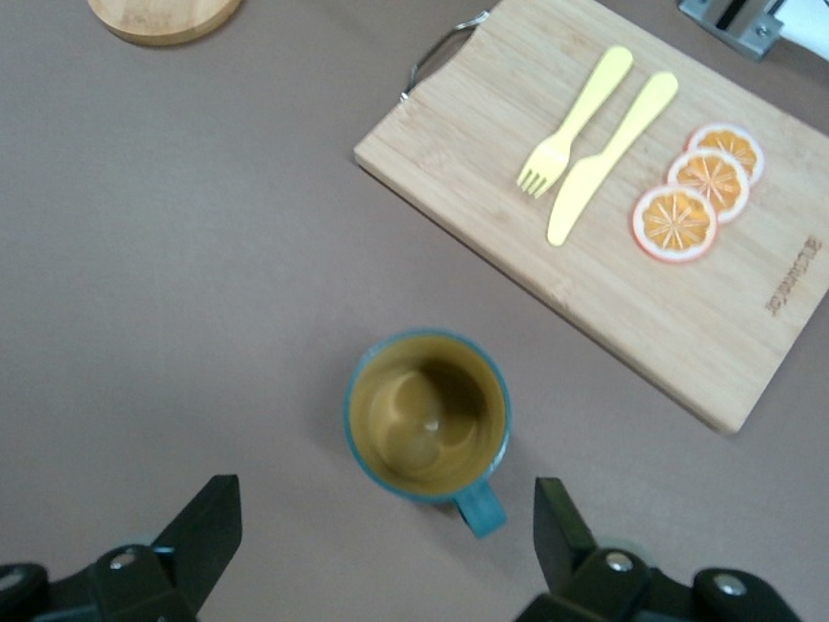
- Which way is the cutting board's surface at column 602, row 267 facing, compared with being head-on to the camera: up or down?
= up
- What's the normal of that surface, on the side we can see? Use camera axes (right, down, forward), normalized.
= (-0.01, -0.28, -0.96)
